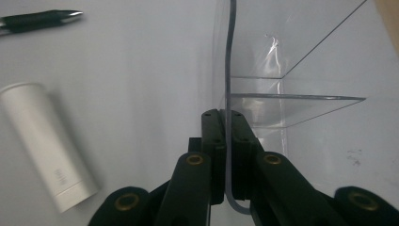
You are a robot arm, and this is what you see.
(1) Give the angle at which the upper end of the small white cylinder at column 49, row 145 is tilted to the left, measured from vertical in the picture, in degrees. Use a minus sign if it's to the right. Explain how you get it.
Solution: Ends: upper column 16, row 84; lower column 79, row 202
Result: 28
